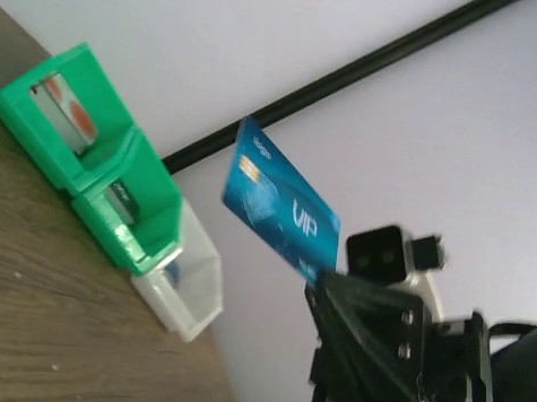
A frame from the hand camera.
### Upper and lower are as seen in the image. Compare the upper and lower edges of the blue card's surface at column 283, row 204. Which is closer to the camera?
Lower.

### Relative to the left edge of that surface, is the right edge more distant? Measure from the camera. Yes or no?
Yes.

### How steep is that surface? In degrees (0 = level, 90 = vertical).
35 degrees.

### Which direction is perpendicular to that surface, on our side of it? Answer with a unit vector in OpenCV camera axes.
(0.71, -0.31, -0.64)

